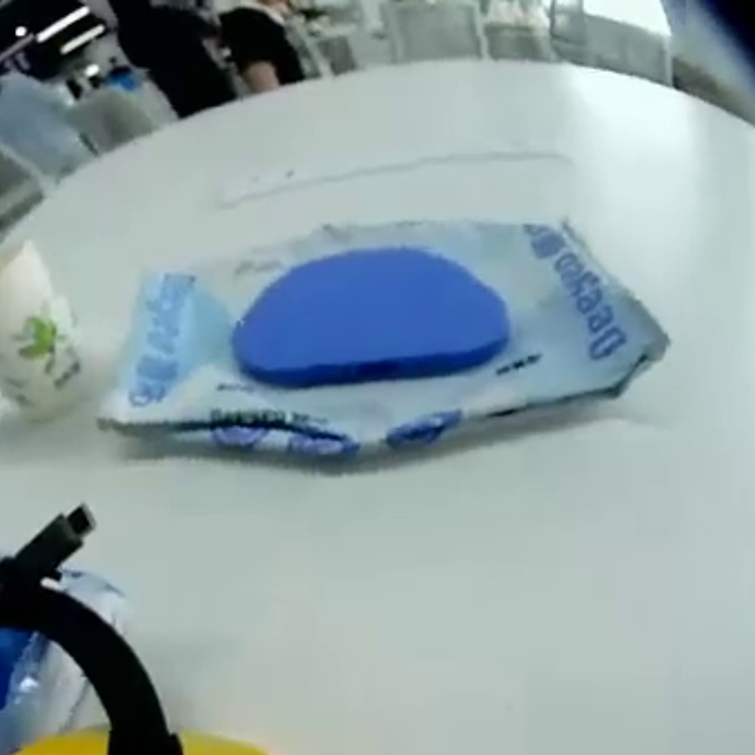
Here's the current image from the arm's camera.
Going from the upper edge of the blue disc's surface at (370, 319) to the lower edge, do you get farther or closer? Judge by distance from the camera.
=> Closer.
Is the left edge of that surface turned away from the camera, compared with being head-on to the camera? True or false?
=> True.
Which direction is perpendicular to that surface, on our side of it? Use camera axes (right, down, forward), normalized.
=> x=-0.13, y=-0.67, z=-0.73
